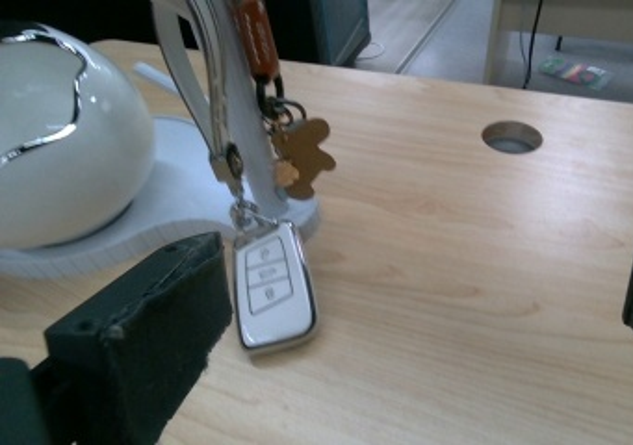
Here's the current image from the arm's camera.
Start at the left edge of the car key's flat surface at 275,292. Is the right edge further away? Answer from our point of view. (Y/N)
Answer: N
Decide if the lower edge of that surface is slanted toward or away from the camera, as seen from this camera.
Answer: toward
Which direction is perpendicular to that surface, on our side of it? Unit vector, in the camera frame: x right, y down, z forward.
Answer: [-0.12, -0.41, -0.90]
